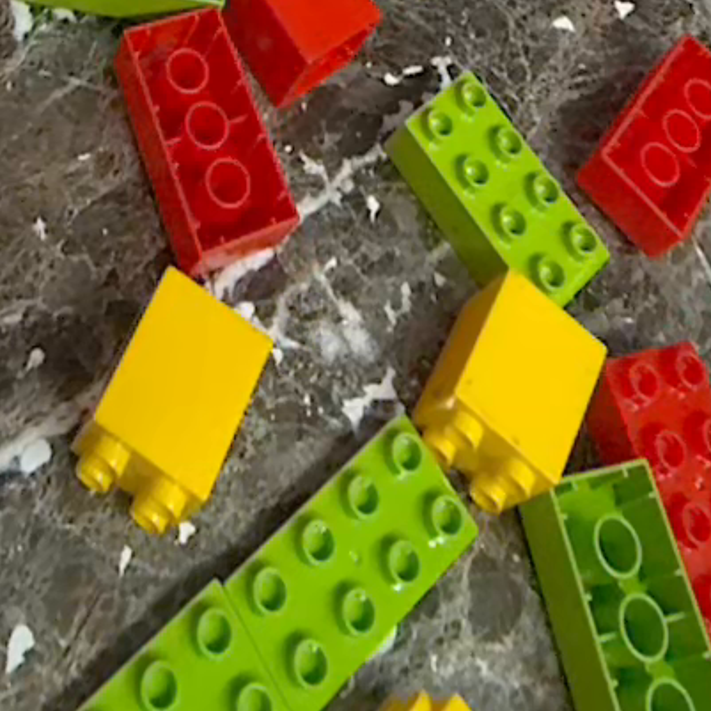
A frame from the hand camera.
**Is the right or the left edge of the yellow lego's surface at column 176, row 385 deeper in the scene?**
right

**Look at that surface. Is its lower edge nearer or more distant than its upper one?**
nearer

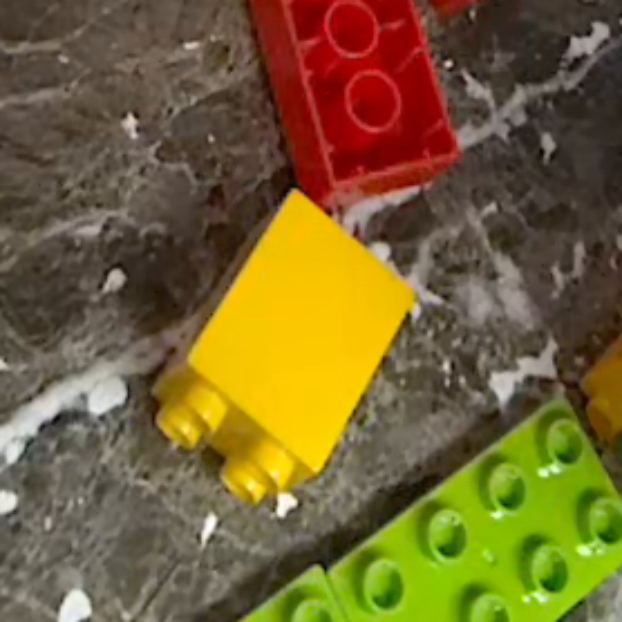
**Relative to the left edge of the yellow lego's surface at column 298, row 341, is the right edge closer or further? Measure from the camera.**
further

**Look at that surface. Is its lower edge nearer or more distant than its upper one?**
nearer

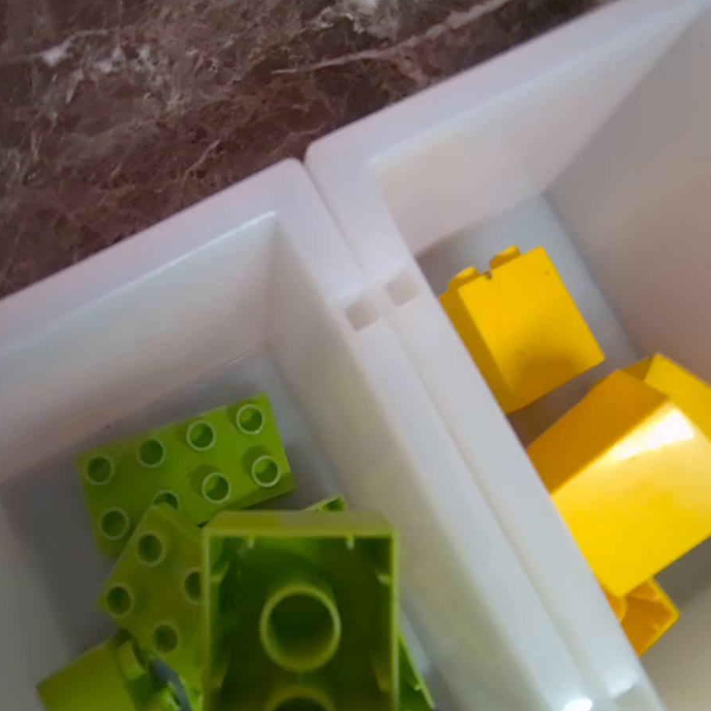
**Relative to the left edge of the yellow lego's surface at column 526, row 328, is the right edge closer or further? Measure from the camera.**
further

